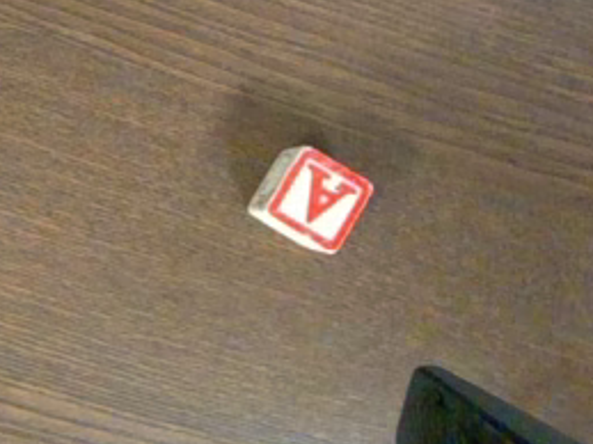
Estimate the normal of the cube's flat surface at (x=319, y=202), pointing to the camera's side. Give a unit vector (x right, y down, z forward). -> (0.26, 0.04, -0.97)
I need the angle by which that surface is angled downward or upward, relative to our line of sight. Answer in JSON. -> {"direction": "down", "degrees": 1}
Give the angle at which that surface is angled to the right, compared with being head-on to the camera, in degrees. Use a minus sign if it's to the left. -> 16
